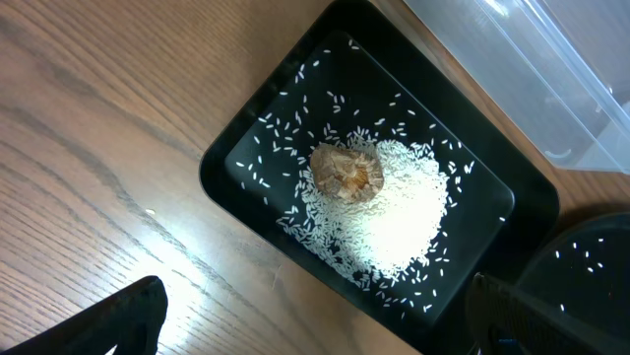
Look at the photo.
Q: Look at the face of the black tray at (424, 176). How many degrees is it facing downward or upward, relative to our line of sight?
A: 2° down
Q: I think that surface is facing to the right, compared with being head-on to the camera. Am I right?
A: Yes
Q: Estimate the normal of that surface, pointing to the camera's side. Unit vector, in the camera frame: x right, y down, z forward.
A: [0.21, 0.04, -0.98]
